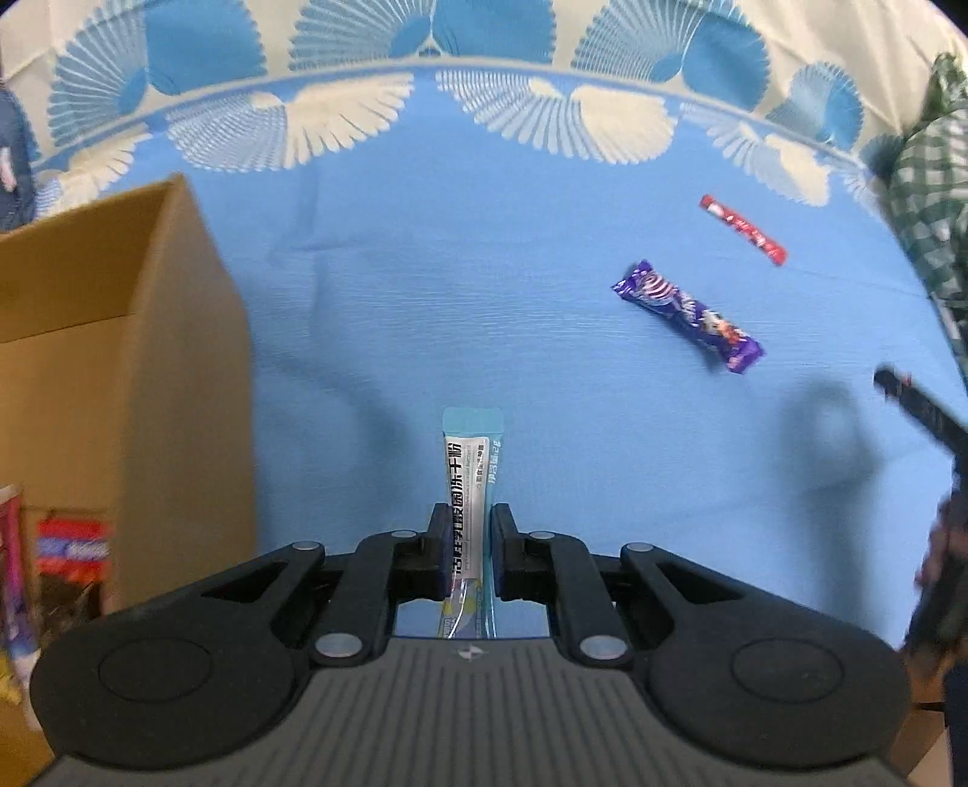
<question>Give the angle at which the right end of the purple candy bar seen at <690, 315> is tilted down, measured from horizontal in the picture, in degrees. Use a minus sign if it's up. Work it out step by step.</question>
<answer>Ends: right <757, 365>; left <621, 269>
Result: 35</answer>
